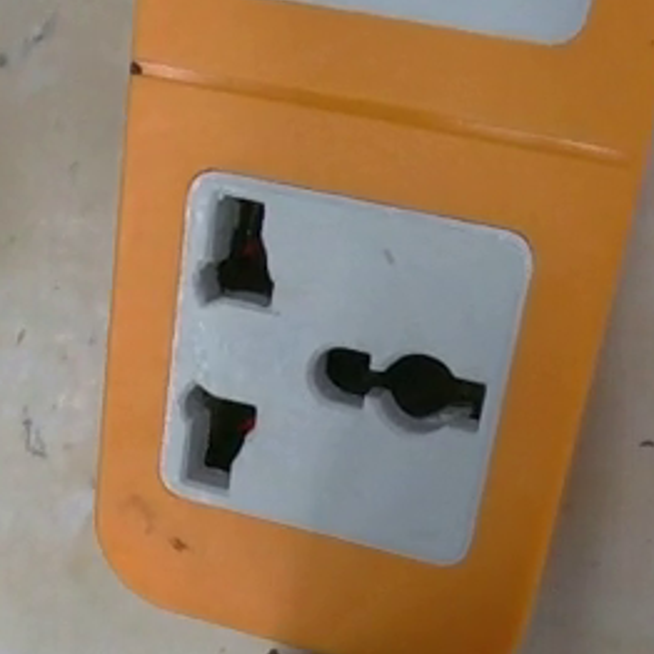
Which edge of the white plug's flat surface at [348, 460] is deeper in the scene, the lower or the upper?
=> lower
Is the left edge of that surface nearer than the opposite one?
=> no
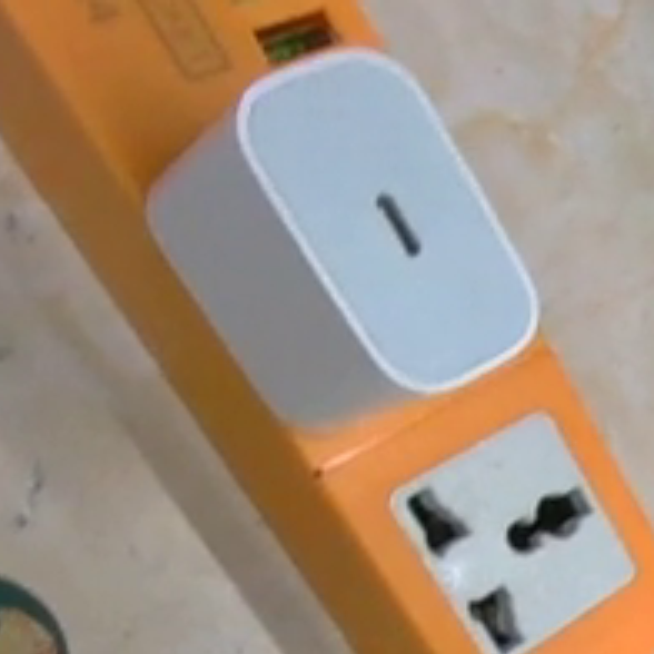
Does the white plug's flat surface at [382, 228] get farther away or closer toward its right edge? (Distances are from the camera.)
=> farther away
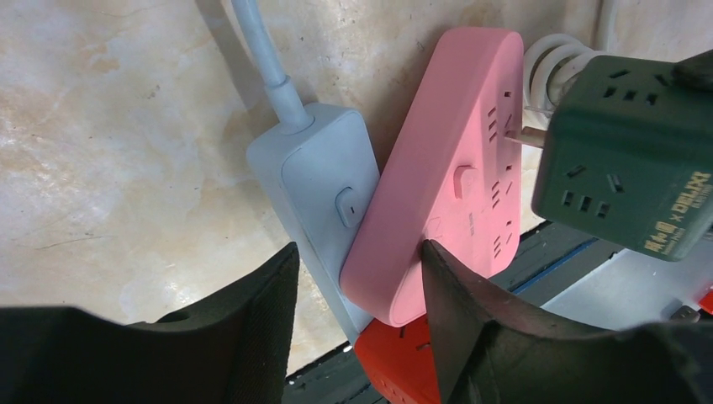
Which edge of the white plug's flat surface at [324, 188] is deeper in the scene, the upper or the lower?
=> lower
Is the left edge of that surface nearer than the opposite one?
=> yes
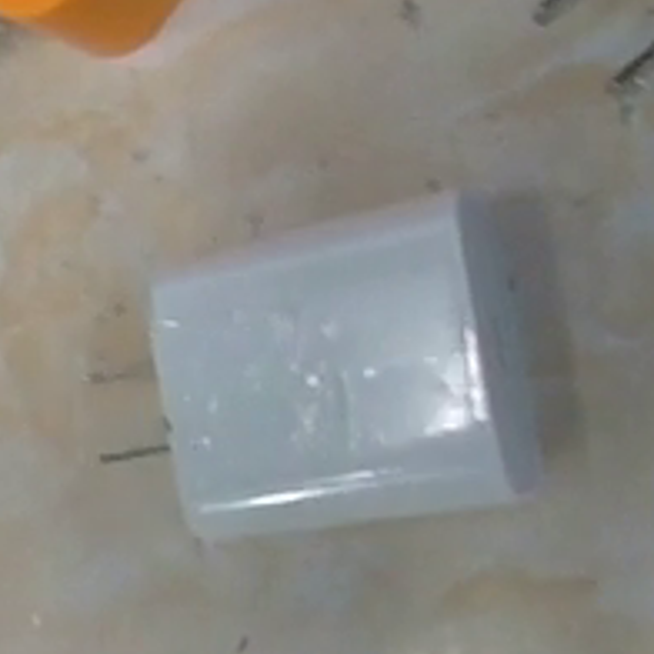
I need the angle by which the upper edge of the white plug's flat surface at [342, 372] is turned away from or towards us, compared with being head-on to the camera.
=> 1° away
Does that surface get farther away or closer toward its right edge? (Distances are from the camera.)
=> closer
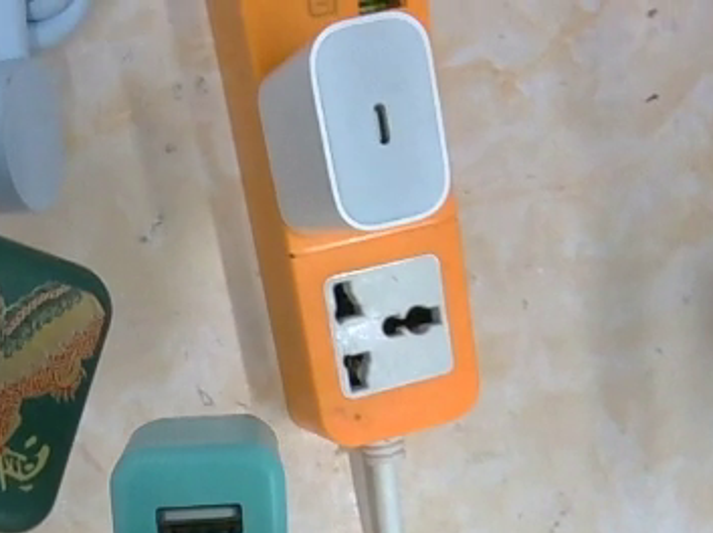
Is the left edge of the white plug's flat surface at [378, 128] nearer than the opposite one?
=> yes
